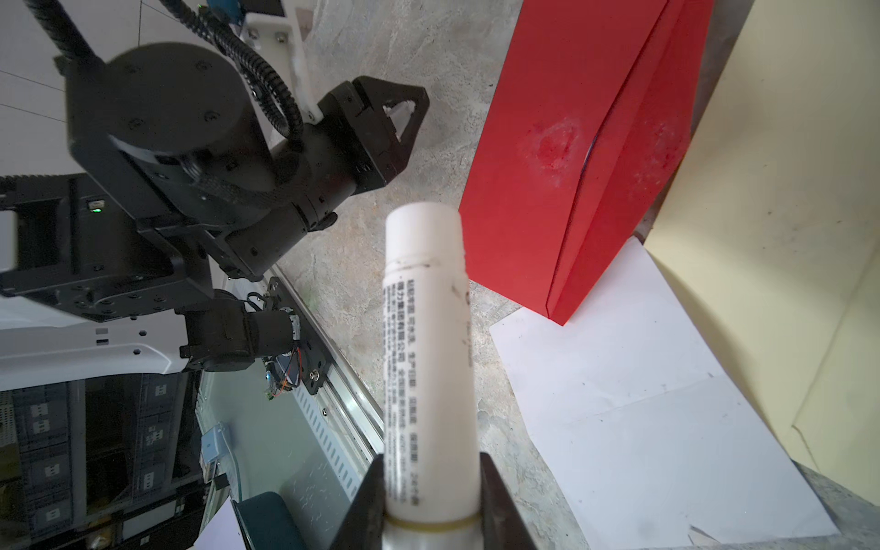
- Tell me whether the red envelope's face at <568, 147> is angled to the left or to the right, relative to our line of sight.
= left
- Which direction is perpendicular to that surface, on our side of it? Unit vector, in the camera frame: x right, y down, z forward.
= x=-0.60, y=-0.03, z=-0.80
